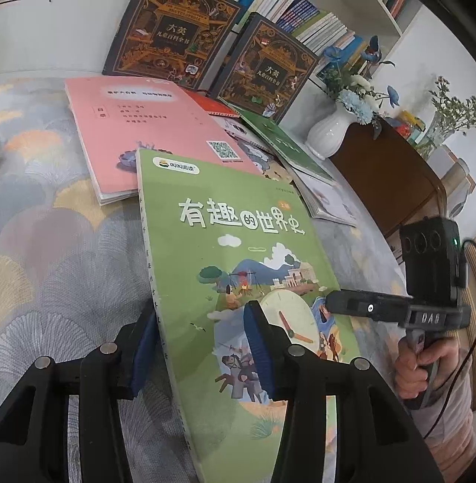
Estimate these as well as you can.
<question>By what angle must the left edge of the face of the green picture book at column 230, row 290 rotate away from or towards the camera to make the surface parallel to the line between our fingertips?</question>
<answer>turn it away from the camera by 24°</answer>
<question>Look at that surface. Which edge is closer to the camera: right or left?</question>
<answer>left</answer>
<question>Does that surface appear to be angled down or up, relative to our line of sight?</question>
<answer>up</answer>
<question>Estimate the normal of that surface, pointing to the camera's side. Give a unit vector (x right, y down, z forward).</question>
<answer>x=0.54, y=-0.48, z=-0.69</answer>
